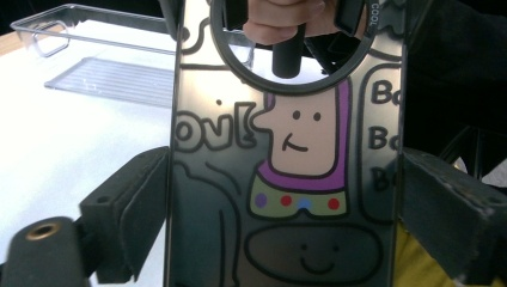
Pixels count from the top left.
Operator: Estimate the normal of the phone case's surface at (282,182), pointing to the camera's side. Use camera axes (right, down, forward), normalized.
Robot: x=0.00, y=-0.01, z=-1.00
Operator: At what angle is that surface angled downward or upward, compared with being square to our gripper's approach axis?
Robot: 18° upward
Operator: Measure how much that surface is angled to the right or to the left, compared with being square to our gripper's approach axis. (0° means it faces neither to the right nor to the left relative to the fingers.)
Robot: 0°
